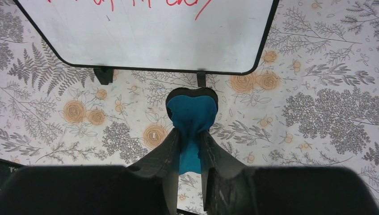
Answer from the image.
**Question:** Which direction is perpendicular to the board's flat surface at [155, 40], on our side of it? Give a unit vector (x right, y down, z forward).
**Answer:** [-0.11, 0.82, -0.57]

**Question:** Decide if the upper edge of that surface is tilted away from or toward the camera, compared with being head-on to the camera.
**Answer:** toward

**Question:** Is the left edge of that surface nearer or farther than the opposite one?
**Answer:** farther

